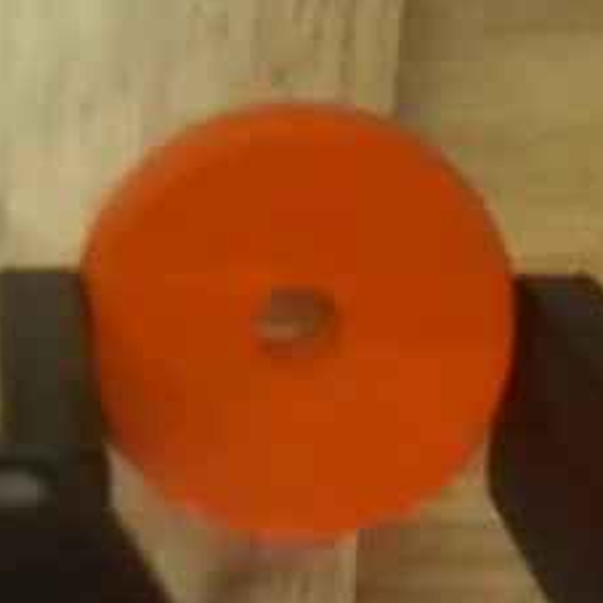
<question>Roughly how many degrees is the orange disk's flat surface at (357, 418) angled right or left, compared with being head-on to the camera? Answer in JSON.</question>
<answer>{"direction": "right", "degrees": 11}</answer>
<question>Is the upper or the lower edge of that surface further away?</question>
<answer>the lower edge</answer>
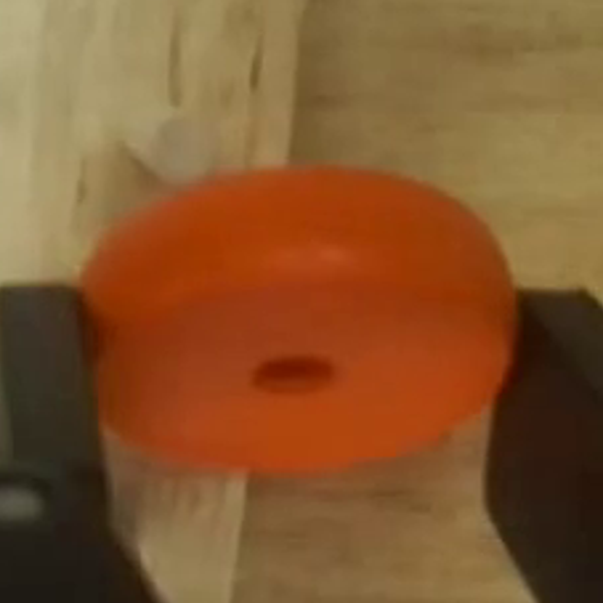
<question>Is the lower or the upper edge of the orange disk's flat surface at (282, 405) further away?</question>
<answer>the lower edge</answer>
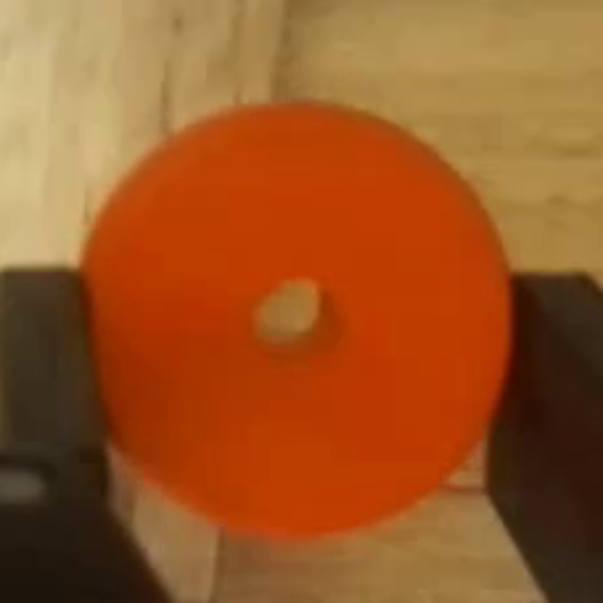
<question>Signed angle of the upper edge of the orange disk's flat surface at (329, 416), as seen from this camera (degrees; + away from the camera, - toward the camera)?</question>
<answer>-4</answer>
